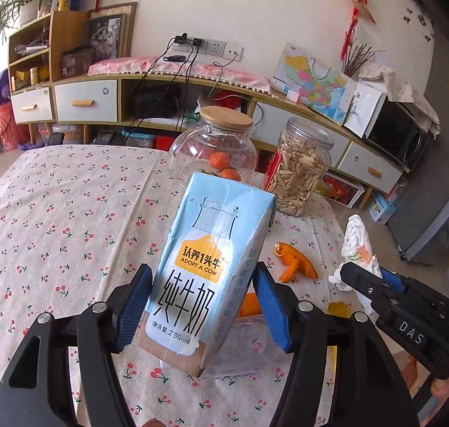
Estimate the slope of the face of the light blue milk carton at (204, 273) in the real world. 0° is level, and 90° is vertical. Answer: 37°
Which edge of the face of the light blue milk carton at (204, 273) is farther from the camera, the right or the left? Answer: left
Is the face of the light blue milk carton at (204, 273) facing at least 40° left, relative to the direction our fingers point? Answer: no
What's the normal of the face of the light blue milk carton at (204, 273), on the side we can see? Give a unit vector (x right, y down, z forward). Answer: x=-0.16, y=-0.26, z=-0.95
